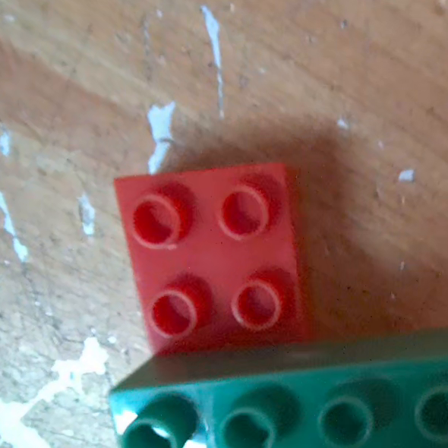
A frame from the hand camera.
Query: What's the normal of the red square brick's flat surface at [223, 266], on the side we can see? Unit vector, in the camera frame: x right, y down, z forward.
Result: [-0.23, 0.06, -0.97]
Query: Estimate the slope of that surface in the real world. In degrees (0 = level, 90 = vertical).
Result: 2°
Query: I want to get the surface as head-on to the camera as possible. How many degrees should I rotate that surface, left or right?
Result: turn it 13° right
